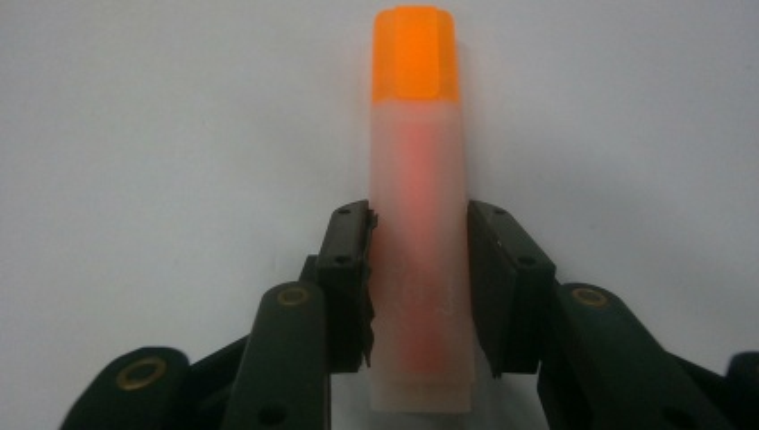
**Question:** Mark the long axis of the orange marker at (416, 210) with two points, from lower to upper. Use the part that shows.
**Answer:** (423, 411) and (409, 7)

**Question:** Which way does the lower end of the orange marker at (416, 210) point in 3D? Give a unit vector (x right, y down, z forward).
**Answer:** x=0.02, y=0.99, z=-0.16

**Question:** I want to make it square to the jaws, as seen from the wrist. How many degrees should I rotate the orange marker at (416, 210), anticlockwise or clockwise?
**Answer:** turn it 1 degree clockwise

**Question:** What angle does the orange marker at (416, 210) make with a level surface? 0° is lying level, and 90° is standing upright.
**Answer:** 9 degrees

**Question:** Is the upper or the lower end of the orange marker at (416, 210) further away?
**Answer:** upper

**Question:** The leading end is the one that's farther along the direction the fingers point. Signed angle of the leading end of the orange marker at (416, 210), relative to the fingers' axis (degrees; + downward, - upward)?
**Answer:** -63

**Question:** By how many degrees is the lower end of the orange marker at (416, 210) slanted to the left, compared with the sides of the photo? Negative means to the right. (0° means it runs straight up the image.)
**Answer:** -2

